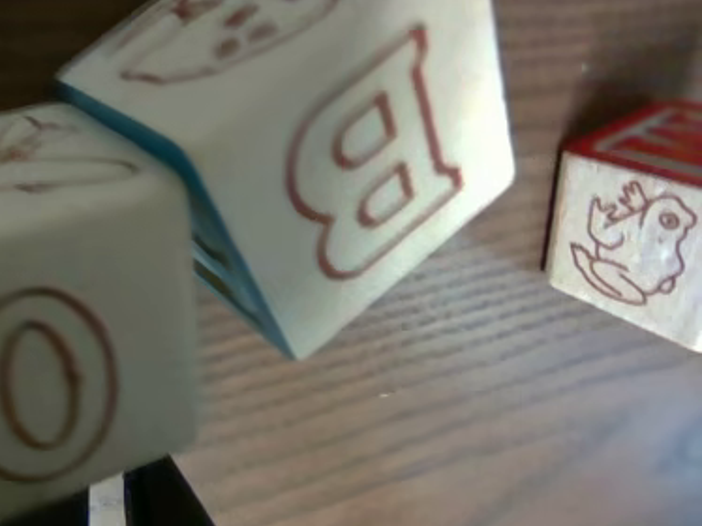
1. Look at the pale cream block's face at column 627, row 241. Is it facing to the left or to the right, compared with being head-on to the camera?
Left
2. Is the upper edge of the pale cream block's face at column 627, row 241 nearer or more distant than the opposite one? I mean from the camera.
Nearer
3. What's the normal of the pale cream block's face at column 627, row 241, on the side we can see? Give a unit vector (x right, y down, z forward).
(-0.77, 0.37, -0.52)
